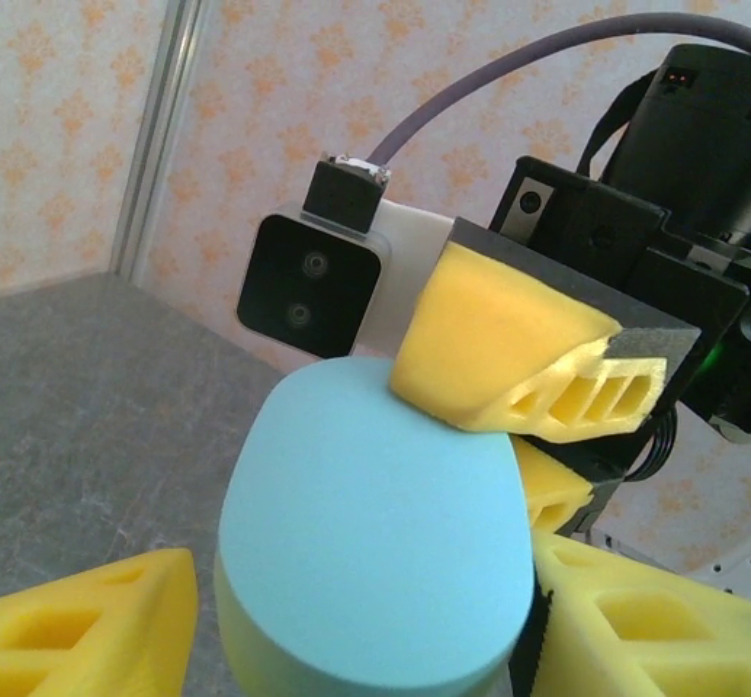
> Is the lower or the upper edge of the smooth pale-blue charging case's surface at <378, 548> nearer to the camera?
lower
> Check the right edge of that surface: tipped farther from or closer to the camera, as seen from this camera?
farther
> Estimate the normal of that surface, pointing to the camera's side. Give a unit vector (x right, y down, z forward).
[0.18, -0.80, -0.57]
